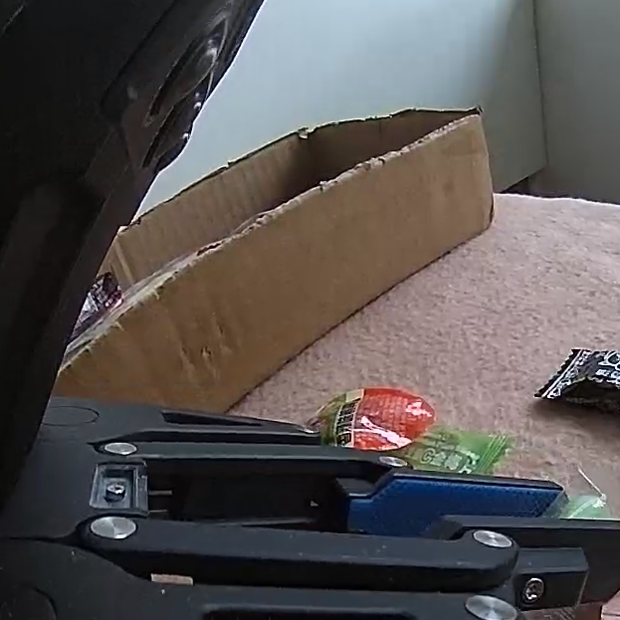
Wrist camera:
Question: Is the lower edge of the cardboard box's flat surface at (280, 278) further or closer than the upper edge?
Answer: further

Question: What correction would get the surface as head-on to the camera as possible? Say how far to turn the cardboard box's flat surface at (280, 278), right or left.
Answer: turn it 35° left

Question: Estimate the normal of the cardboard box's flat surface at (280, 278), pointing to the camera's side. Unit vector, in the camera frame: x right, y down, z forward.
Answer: x=0.60, y=0.27, z=-0.75

